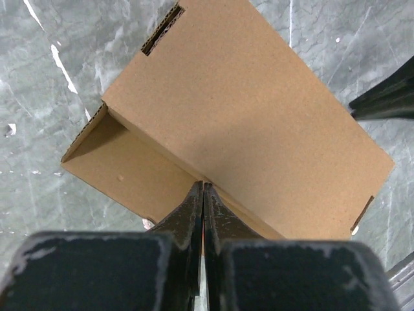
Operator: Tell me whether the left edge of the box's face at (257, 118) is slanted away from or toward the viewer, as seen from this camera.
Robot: Toward
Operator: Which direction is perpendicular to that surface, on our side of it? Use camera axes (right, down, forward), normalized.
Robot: (0.31, 0.12, -0.94)
